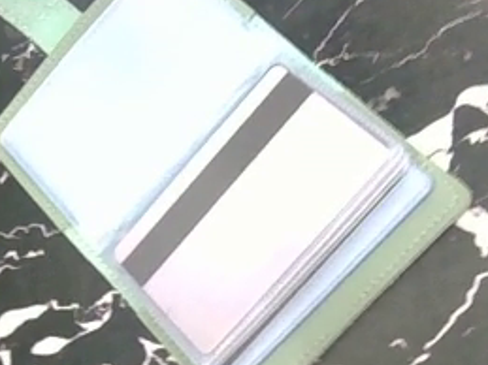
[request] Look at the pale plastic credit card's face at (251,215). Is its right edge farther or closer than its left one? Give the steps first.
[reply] Normal (right, down, forward): x=-0.38, y=-0.32, z=-0.87
Result: closer
